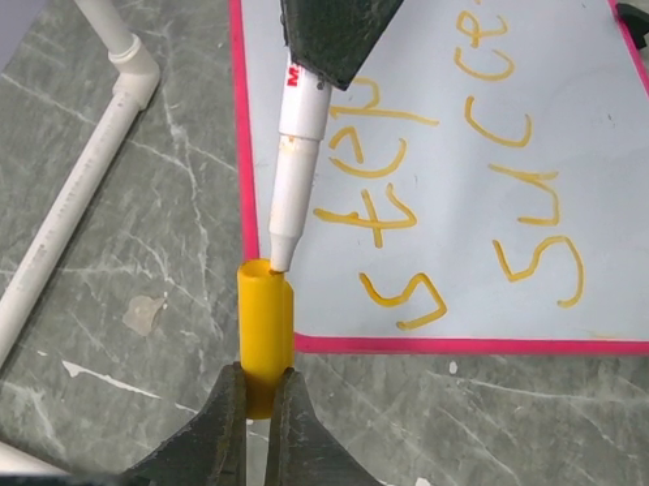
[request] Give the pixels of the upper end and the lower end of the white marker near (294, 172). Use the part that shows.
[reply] (310, 65) and (279, 272)
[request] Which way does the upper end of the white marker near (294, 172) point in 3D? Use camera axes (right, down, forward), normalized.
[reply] (0.17, -0.93, -0.34)
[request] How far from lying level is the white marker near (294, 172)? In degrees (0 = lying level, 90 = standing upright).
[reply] 43 degrees
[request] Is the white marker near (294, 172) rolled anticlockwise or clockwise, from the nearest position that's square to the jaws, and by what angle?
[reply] clockwise by 9 degrees
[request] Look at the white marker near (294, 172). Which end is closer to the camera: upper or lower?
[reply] upper
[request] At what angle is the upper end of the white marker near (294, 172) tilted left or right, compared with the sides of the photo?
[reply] right by 9 degrees
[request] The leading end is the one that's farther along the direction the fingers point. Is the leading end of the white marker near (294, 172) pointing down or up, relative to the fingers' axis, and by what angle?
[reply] up by 67 degrees
